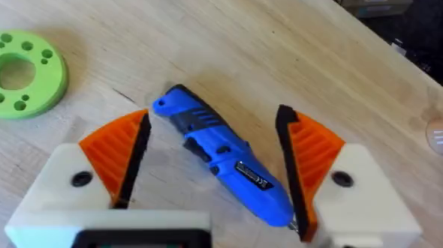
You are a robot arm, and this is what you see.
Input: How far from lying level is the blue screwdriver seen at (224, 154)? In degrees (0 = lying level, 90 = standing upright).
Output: 4 degrees.
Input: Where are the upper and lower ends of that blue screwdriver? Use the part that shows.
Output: (166, 90) and (289, 225)
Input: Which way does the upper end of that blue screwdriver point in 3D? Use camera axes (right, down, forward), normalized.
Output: [-0.67, -0.74, -0.03]
